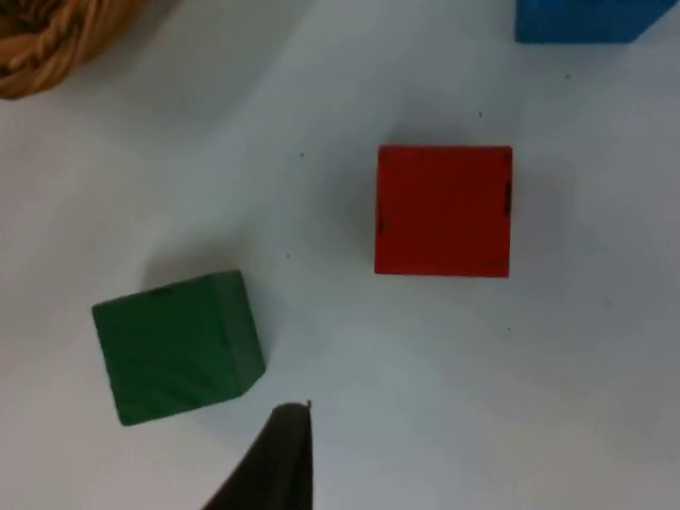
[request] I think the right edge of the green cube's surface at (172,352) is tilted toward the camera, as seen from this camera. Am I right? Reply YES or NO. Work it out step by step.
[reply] Normal (right, down, forward): x=-0.08, y=0.00, z=-1.00
Result: YES
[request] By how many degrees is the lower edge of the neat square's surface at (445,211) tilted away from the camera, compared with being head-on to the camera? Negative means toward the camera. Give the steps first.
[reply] Normal (right, down, forward): x=-0.08, y=-0.01, z=-1.00
Result: -5
